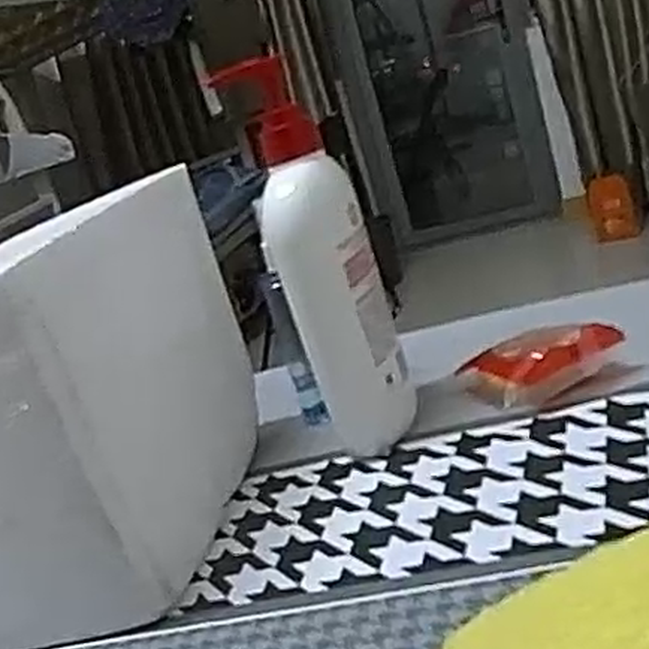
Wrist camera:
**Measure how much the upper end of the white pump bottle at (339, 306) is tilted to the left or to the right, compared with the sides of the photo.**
left by 17°

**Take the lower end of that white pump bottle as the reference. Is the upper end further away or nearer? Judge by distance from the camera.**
nearer

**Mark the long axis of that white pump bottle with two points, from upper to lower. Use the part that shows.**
(296, 159) and (387, 452)

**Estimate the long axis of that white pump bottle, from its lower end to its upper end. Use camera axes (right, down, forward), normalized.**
x=-0.32, y=-0.93, z=-0.19

